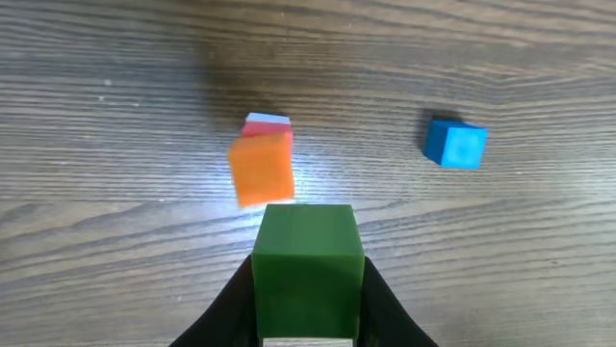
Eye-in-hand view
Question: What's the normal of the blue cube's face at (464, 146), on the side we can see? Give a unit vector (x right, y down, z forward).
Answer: (0.07, 0.30, -0.95)

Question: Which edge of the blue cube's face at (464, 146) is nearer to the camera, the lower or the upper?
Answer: upper

